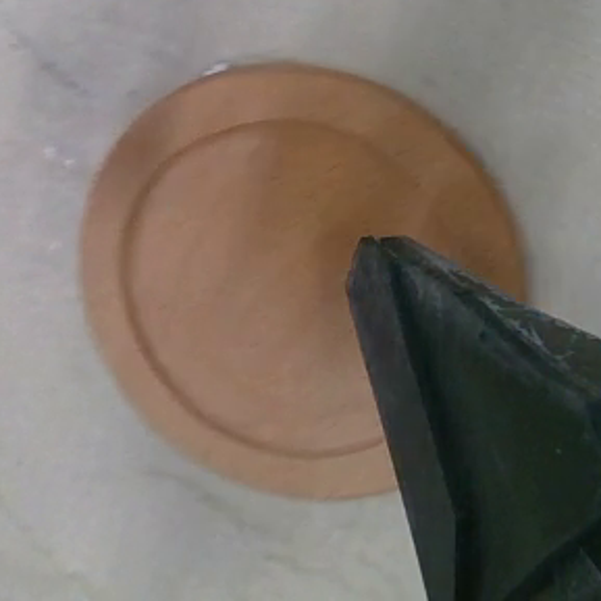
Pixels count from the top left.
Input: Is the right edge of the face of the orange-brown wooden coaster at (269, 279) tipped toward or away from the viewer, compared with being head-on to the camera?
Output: Toward.
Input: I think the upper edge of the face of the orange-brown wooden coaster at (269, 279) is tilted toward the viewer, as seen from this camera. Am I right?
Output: Yes.
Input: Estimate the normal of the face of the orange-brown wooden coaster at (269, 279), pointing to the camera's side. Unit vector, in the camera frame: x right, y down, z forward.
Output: (-0.25, 0.35, -0.90)
